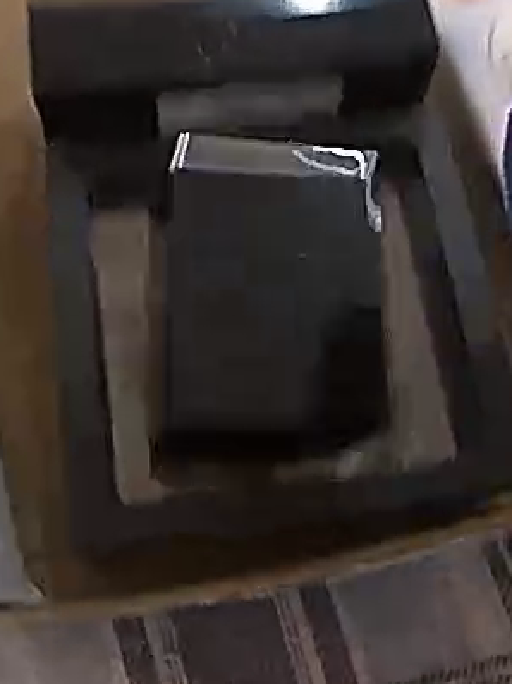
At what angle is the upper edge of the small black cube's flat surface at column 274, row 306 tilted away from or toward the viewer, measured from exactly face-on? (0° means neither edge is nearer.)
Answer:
away by 18 degrees
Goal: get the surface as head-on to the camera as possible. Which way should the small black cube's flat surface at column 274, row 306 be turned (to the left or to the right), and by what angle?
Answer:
turn it left by 8 degrees
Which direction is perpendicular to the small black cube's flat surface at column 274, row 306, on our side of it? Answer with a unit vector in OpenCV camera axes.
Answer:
(0.13, -0.28, -0.95)
